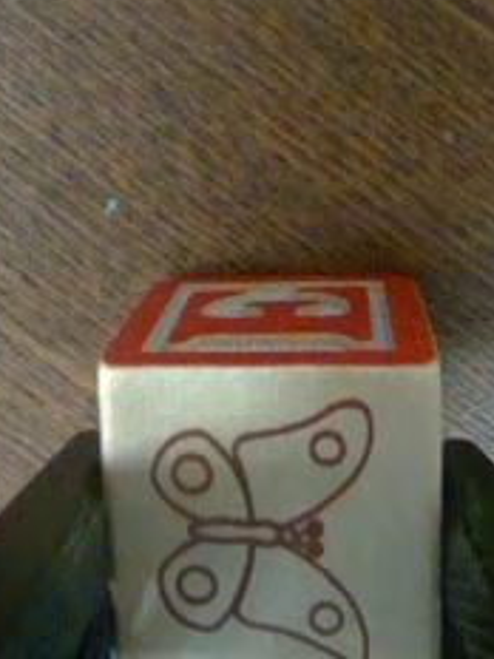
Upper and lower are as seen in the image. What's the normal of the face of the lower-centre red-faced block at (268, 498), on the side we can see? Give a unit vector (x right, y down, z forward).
[-0.08, 0.25, -0.96]
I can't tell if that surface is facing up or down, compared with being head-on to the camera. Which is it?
down
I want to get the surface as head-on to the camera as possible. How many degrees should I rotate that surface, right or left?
turn it 4° right
